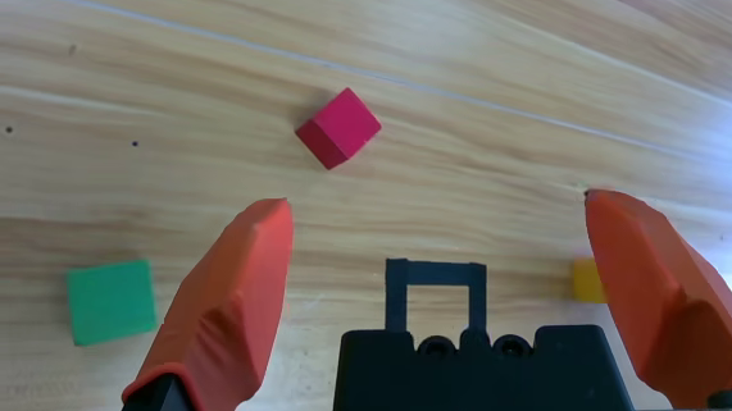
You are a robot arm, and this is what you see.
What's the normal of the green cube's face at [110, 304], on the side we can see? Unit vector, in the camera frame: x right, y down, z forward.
(0.44, -0.14, -0.89)
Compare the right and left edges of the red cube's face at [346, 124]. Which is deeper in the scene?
Right.
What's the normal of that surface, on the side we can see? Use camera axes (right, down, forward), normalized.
(0.40, -0.14, -0.91)
